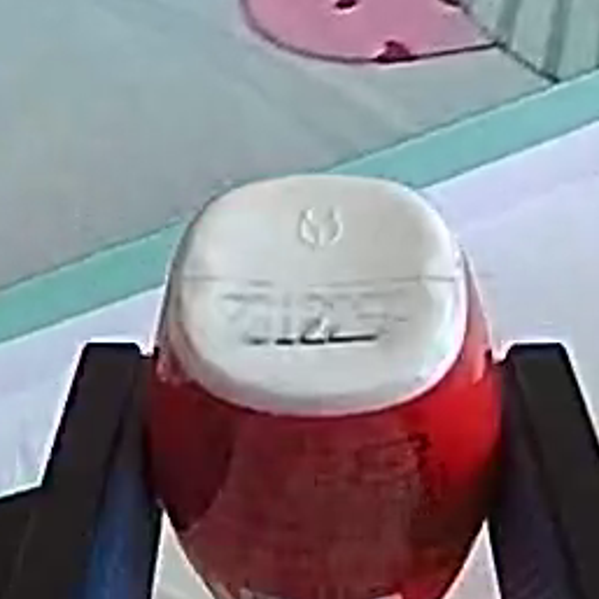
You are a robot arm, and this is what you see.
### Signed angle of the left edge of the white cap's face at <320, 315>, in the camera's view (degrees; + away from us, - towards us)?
10

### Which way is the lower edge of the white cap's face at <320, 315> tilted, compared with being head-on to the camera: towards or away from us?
towards

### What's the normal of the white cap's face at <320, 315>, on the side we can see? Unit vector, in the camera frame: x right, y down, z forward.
(-0.15, -0.61, -0.78)

